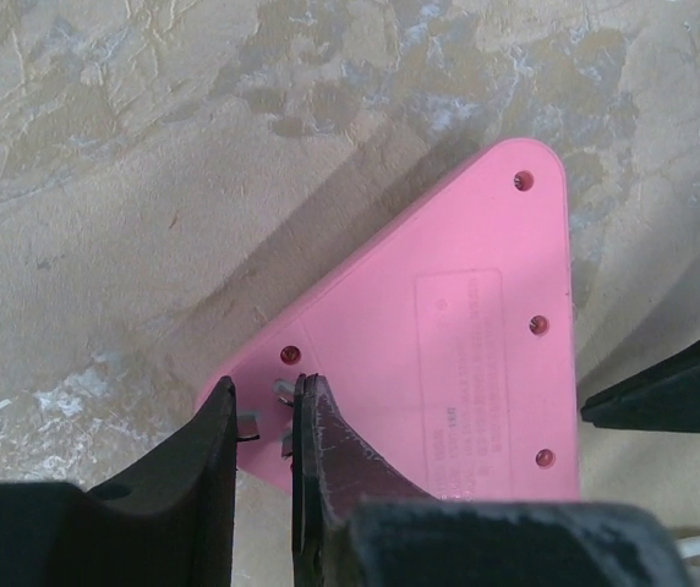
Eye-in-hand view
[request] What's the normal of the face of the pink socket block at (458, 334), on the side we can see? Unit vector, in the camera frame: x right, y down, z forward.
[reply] x=0.14, y=0.07, z=-0.99
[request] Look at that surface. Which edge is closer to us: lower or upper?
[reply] Upper.
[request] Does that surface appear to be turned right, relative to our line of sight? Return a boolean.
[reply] True
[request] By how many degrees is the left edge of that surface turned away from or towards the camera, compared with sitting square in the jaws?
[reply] Towards by 3 degrees.
